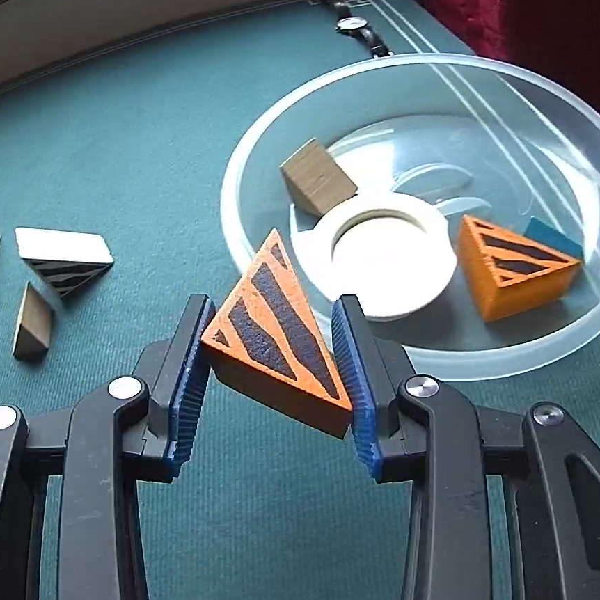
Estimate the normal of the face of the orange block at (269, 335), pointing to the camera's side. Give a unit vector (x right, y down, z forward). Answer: x=0.02, y=-0.56, z=-0.83
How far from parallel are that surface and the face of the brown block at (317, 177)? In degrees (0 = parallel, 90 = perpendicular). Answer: 34 degrees
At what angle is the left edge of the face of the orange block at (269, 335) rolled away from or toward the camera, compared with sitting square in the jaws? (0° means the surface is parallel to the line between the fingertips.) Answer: 1 degree away
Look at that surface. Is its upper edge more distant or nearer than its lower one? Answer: more distant
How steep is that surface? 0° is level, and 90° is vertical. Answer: 10 degrees
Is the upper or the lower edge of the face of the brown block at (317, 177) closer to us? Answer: lower
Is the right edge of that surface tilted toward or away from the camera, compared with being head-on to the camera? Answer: away
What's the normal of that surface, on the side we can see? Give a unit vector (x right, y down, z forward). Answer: x=0.32, y=-0.08, z=-0.94
